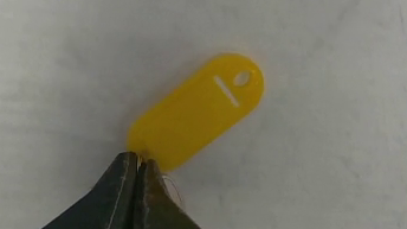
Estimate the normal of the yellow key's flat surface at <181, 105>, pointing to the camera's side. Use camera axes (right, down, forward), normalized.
x=0.03, y=0.22, z=-0.98

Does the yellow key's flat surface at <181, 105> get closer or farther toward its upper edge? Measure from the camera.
closer

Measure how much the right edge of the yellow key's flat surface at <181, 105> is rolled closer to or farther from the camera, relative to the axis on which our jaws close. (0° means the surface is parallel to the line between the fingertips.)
4° closer

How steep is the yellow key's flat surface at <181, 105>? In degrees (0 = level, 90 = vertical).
12°

